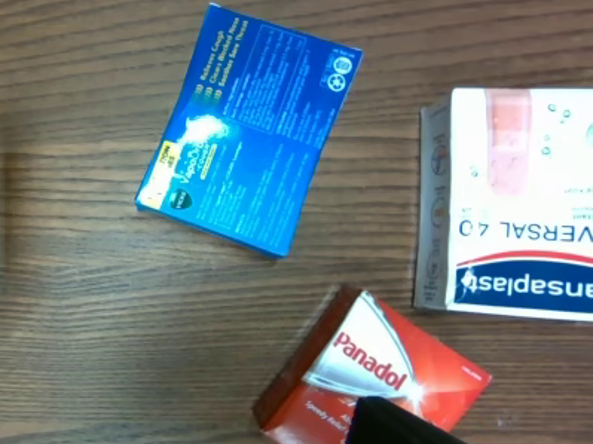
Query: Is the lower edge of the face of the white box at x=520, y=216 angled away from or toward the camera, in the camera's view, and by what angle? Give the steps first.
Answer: Normal (right, down, forward): (0.23, -0.10, -0.97)
Result: toward by 7°
